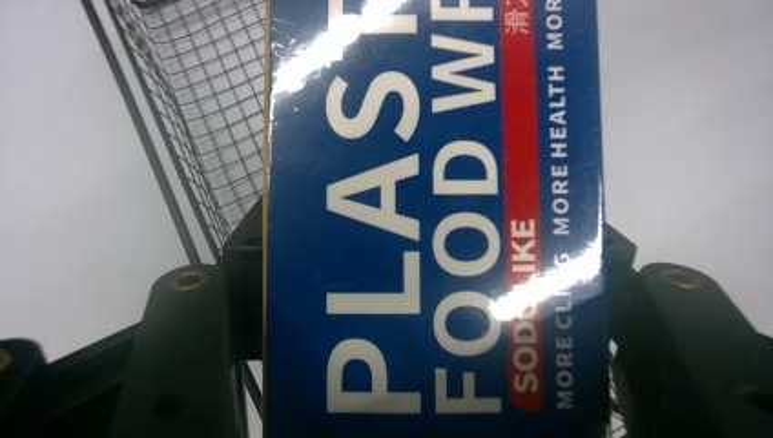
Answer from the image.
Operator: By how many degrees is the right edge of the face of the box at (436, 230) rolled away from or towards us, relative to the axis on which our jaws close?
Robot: 3° towards
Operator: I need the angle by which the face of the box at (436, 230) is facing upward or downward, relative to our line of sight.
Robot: 2° up
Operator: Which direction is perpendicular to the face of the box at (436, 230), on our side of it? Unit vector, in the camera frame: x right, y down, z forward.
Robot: [-0.06, -0.06, -1.00]
